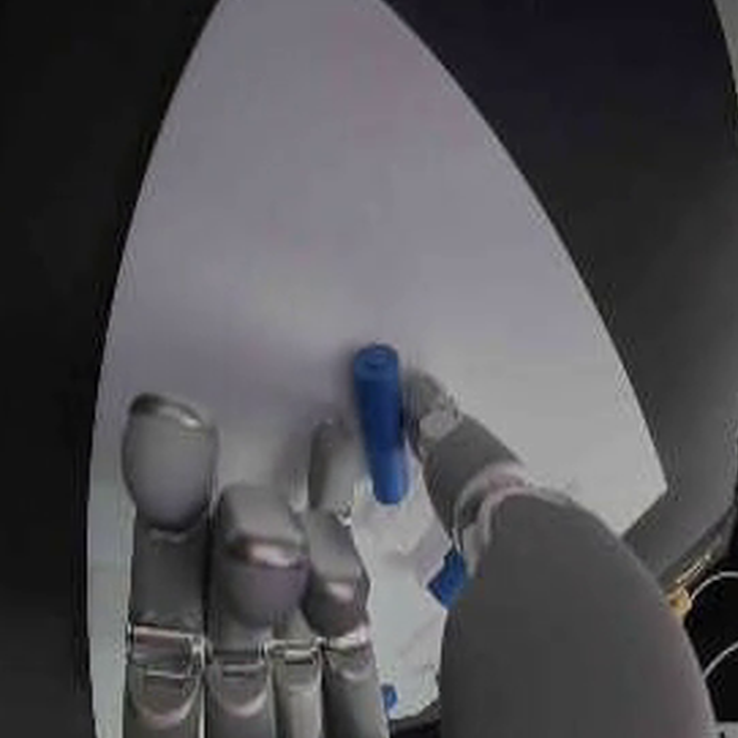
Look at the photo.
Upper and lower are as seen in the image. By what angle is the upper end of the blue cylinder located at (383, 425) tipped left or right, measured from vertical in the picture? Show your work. Ends: upper (372, 345); lower (393, 504)
Result: 8° left
